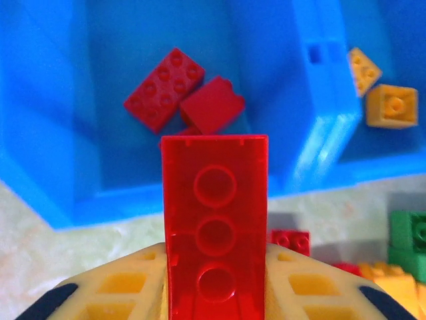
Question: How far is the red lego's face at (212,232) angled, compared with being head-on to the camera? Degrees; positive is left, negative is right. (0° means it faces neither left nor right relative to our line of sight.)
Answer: 0

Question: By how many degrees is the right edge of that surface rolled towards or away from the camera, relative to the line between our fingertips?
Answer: Away from the camera by 1°

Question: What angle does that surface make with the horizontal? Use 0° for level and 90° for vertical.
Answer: 10°

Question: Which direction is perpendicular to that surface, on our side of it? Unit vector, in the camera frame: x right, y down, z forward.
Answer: [0.01, 0.04, -1.00]

